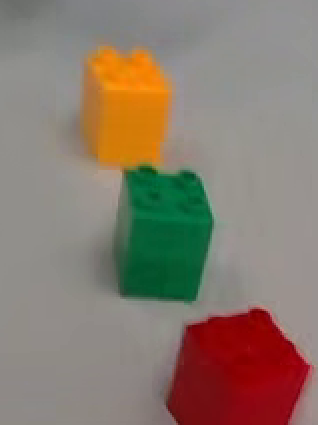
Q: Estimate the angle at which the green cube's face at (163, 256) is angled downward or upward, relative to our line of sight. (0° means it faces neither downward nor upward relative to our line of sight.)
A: 36 deg down.
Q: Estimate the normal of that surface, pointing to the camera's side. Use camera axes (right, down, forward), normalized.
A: x=0.06, y=0.54, z=-0.84
